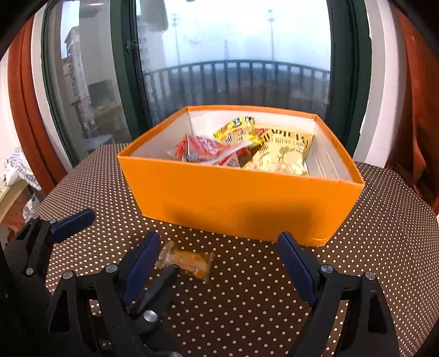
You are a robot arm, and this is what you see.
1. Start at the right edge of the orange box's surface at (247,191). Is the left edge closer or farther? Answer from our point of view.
farther
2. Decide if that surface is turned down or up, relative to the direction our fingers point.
down
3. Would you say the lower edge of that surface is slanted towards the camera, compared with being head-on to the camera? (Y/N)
N
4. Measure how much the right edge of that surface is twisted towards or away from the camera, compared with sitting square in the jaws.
towards by 15 deg
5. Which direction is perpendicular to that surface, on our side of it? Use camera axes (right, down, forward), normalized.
x=-0.25, y=0.62, z=-0.74
